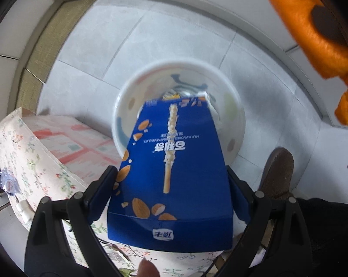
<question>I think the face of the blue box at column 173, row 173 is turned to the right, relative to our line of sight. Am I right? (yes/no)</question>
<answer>no</answer>
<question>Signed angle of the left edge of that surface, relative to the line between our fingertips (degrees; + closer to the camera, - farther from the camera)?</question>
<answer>-10</answer>
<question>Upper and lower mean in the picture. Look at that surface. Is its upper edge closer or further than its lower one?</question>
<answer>further</answer>
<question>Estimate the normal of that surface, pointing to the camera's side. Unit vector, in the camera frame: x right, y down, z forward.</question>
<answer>(-0.13, -0.72, -0.68)</answer>
